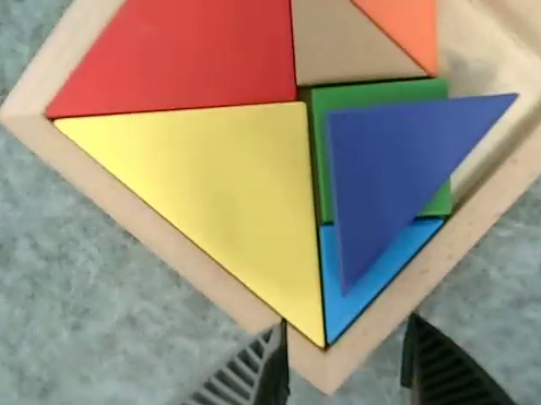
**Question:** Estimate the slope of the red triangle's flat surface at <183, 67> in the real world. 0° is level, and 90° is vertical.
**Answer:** 3 deg.

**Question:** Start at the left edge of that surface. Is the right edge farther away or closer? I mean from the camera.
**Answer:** Closer.

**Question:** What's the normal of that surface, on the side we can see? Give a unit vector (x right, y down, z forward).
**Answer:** (-0.14, 0.15, -0.98)

